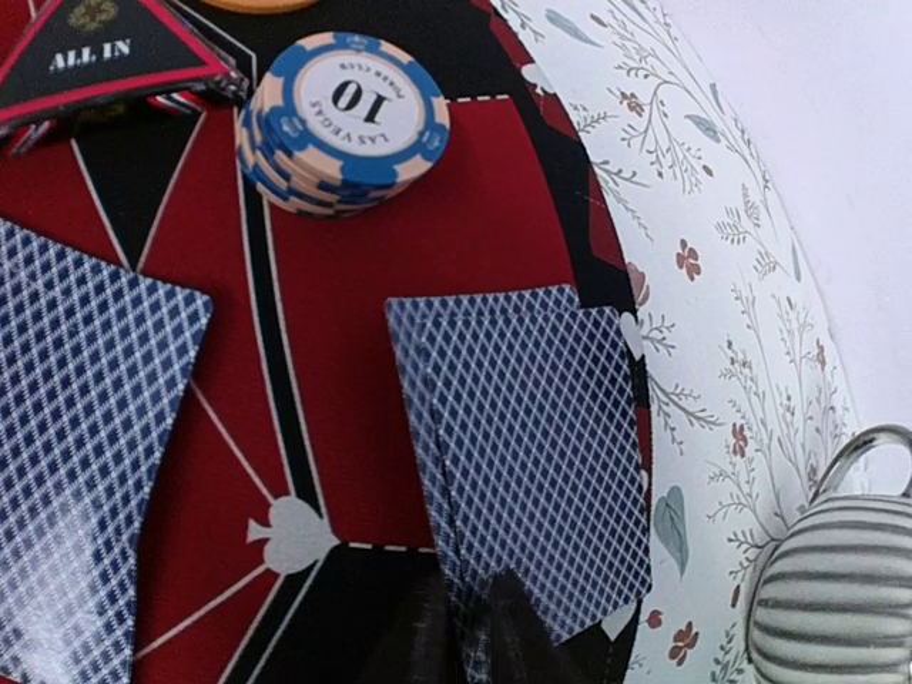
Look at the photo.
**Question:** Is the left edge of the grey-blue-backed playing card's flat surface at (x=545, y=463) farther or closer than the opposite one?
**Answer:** Closer.

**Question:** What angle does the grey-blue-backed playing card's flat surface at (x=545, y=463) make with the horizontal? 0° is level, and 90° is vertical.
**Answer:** 1 deg.

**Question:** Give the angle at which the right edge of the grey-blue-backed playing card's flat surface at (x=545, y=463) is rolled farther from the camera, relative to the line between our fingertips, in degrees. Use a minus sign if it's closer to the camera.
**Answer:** 31

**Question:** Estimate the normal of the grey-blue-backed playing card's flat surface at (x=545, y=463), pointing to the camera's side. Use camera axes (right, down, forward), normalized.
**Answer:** (0.50, -0.20, -0.85)

